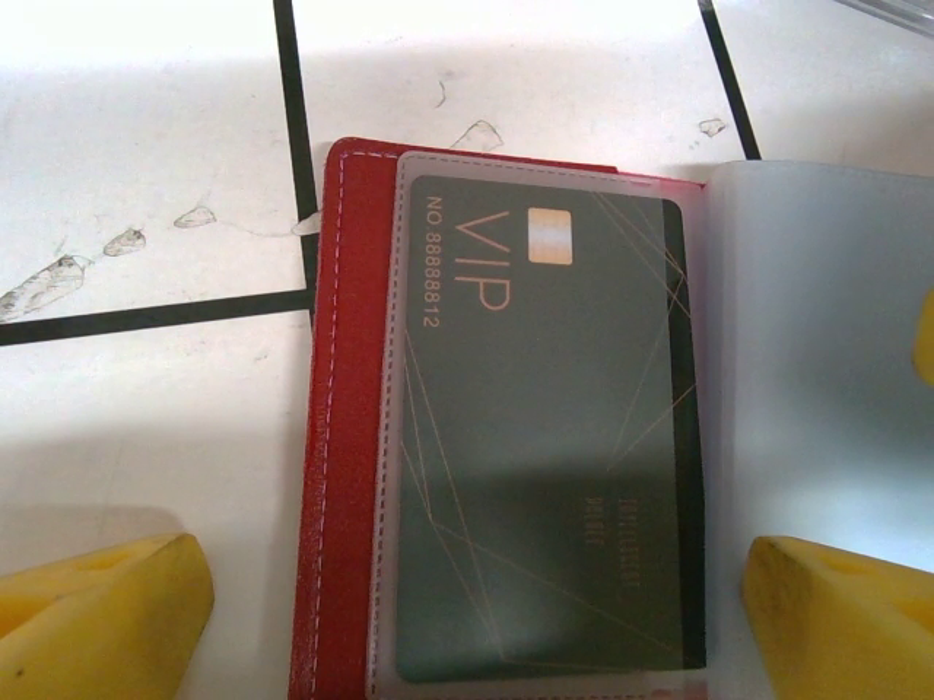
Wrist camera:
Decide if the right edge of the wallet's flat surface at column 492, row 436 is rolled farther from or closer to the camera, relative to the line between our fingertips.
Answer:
farther
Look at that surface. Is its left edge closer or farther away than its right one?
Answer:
closer
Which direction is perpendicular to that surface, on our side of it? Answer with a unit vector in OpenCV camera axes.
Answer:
x=0.14, y=-0.24, z=-0.96
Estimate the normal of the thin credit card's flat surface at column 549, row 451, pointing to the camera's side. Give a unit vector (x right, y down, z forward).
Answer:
x=0.15, y=-0.24, z=-0.96
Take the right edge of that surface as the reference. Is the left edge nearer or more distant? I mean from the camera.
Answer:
nearer
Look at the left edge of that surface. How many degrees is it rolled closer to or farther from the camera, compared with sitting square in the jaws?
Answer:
closer by 9 deg
